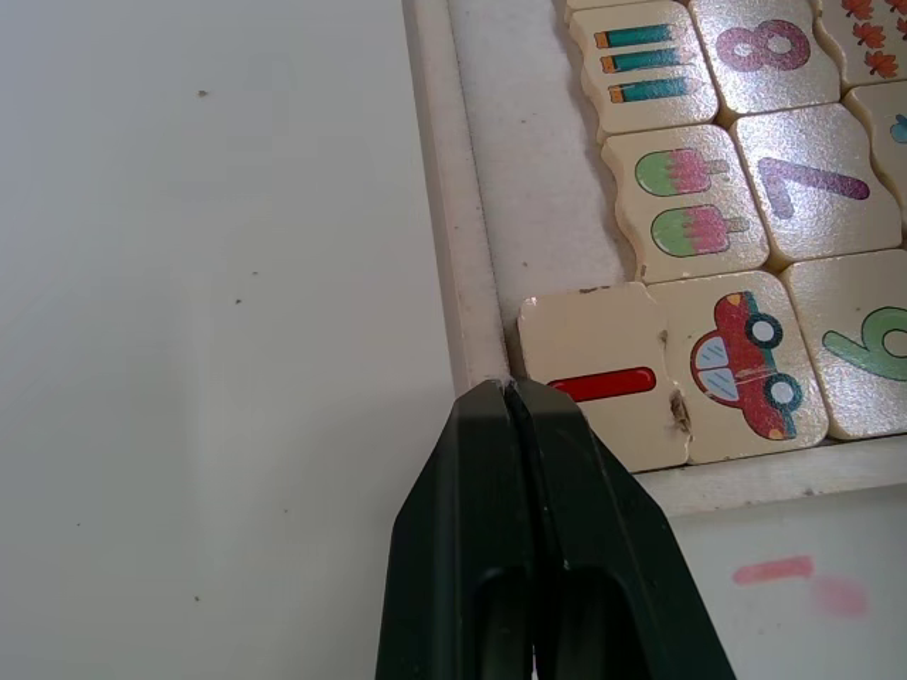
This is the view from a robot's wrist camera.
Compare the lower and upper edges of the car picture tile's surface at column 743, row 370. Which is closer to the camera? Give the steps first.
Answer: Normal (right, down, forward): (-0.04, -0.29, -0.96)
Result: lower
